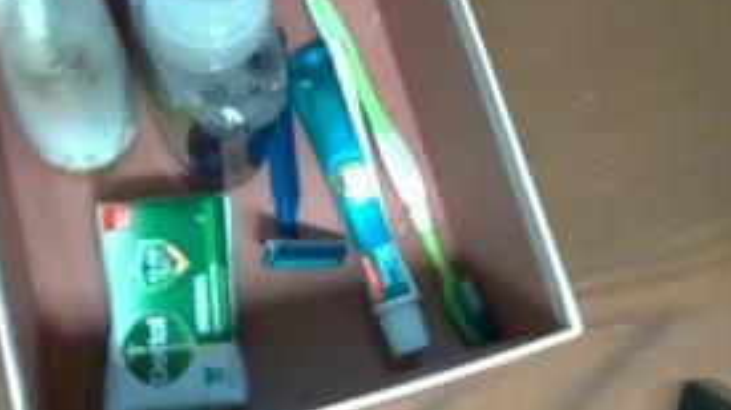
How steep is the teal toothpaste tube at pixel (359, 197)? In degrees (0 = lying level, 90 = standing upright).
1 degree.
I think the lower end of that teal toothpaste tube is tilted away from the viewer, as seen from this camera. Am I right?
No.
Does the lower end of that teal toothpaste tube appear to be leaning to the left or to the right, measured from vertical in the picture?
Right.
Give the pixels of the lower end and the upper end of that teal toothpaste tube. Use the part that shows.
(414, 353) and (305, 47)
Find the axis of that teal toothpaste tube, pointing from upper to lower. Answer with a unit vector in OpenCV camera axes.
[0.33, 0.93, -0.15]
